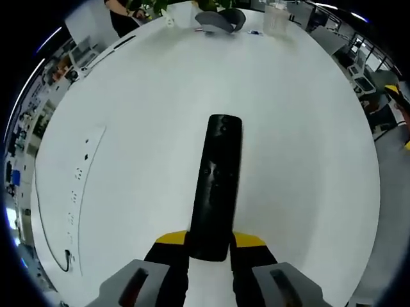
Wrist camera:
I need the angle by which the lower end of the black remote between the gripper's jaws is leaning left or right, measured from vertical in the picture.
left by 8°

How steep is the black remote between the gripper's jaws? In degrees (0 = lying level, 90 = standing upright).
1°

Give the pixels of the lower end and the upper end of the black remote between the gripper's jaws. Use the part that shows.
x=206, y=260 and x=225, y=115

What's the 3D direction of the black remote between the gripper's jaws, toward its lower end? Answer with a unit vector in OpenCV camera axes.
[-0.15, 0.94, -0.32]

